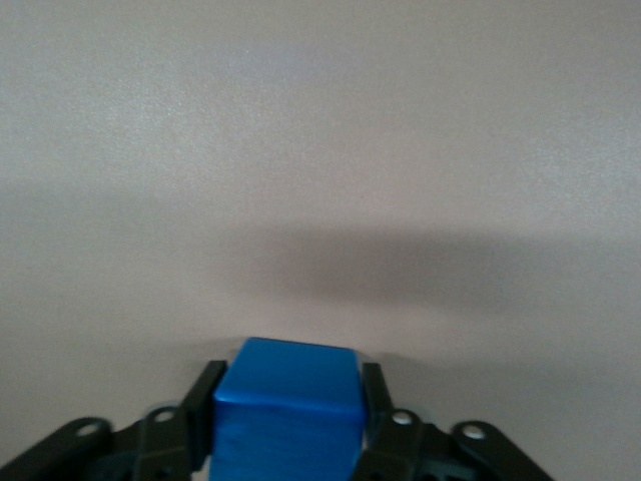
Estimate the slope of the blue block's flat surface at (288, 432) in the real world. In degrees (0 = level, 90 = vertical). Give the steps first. Normal (right, down, forward): (-0.02, 0.14, -0.99)
Up: (-0.02, 0.12, -0.99)
Result: 1°
